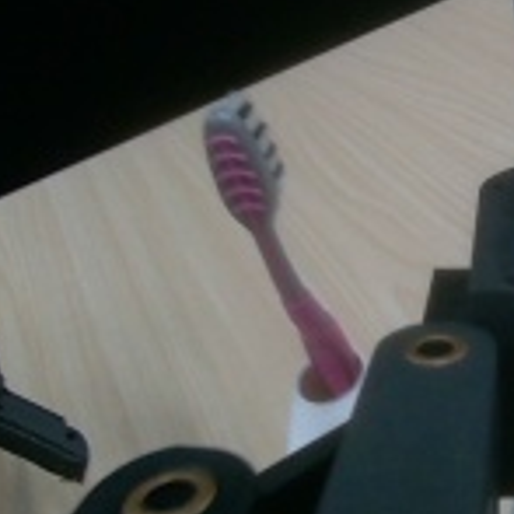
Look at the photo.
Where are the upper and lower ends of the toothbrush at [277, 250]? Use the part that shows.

[207, 103] and [345, 394]

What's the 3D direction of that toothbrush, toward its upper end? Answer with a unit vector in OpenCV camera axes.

x=-0.35, y=-0.71, z=-0.61

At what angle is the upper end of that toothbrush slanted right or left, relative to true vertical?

0°

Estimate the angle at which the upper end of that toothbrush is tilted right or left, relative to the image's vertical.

left by 25°

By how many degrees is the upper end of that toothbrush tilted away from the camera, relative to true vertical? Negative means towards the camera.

0

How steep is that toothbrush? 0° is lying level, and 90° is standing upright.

90°

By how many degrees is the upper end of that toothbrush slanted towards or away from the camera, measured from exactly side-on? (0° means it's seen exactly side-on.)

towards by 40°

